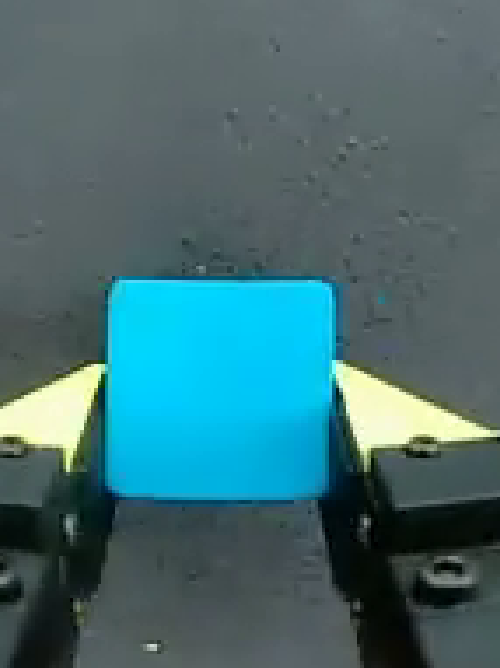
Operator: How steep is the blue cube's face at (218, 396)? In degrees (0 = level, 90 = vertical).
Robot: 5 deg
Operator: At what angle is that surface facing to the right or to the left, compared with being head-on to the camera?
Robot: to the right by 1 deg
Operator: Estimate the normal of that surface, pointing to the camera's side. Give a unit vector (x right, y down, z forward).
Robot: [0.05, -0.02, -1.00]
